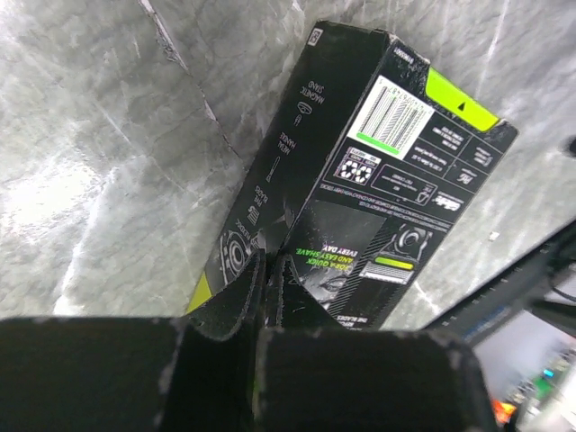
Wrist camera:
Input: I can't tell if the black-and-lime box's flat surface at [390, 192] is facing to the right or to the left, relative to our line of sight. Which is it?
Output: to the right
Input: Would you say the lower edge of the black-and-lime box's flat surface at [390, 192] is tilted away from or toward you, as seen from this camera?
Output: away from me
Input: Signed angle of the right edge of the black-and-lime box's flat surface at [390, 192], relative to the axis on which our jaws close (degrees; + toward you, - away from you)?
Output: -24
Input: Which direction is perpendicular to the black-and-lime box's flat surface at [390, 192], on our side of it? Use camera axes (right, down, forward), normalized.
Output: [0.39, 0.52, -0.76]
